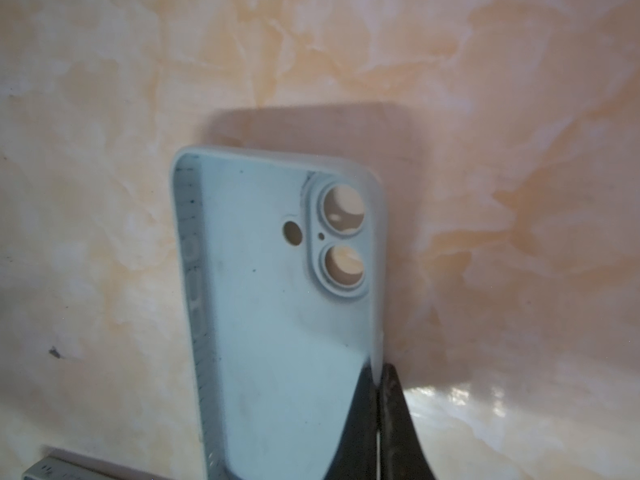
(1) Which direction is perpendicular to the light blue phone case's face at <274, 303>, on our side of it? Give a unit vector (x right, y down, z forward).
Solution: [-0.46, 0.29, -0.84]
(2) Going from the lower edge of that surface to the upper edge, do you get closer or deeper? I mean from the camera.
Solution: closer
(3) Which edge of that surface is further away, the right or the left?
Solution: left
